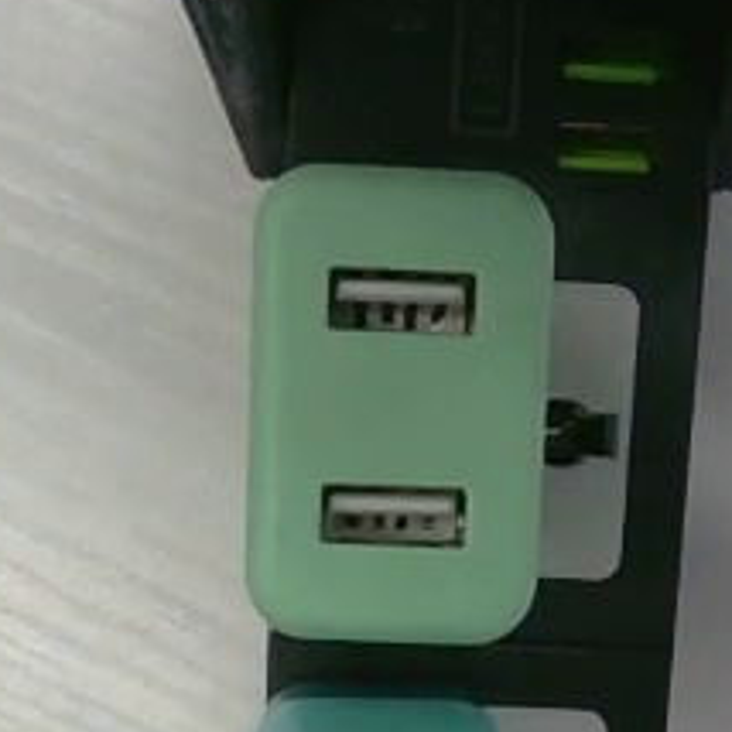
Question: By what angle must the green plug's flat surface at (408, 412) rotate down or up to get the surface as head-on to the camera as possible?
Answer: Turn it down by 3°.

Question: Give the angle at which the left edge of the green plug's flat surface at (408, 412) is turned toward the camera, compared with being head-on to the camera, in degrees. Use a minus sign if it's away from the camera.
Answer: 6

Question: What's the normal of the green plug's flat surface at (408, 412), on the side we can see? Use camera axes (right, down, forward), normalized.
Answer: (0.07, -0.08, -0.99)

